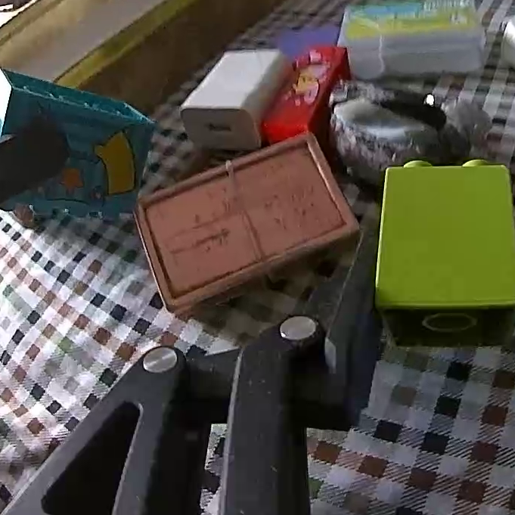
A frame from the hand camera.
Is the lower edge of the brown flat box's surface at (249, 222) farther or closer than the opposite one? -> Closer.
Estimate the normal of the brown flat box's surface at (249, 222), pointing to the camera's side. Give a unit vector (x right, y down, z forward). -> (-0.17, -0.25, -0.95)
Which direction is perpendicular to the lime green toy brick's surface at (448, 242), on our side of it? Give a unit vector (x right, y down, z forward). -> (-0.36, -0.42, -0.83)
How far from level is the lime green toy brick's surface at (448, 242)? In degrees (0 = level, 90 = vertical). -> 11 deg.
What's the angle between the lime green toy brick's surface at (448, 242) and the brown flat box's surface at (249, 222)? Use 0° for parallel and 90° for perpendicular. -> 17 deg.
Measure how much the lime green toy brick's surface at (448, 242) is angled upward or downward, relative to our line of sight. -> 26 deg up.
